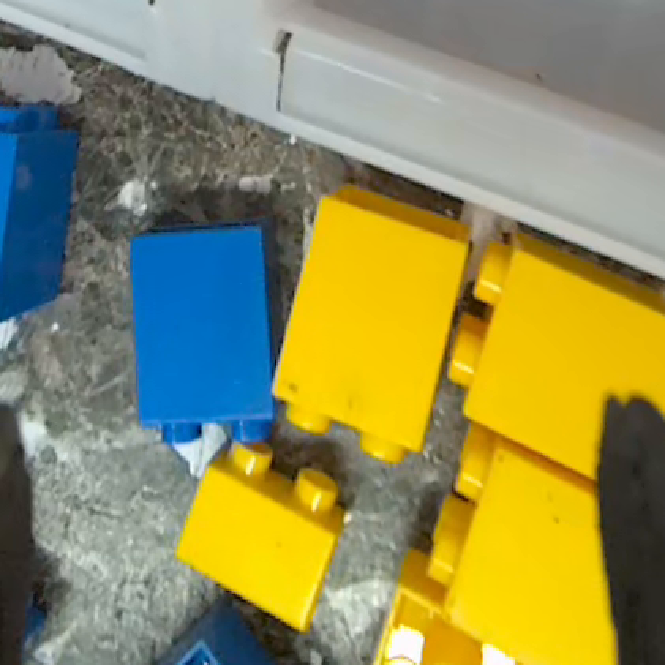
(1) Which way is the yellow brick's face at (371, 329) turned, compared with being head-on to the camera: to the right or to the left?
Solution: Left
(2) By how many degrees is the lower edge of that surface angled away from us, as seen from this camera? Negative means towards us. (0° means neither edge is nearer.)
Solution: 12
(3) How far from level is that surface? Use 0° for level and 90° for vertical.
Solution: 1°
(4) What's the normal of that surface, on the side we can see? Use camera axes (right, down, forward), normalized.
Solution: (-0.17, 0.21, -0.96)
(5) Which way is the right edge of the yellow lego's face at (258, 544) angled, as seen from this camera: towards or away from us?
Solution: Towards
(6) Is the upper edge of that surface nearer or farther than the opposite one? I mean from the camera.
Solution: Nearer
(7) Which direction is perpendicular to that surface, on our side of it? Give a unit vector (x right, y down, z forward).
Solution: (-0.17, 0.17, -0.97)
